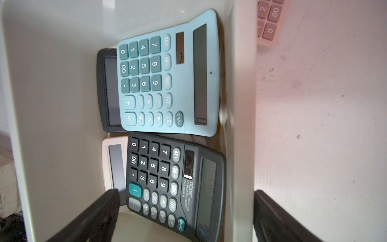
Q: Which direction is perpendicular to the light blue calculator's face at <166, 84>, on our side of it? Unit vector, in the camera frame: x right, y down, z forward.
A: (-0.35, 0.10, -0.93)
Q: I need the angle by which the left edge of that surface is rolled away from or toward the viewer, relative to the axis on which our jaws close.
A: away from the viewer by 23°
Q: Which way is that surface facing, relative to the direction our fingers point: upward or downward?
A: upward
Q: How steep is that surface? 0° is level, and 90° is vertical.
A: 10°
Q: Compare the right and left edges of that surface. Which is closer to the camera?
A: the right edge
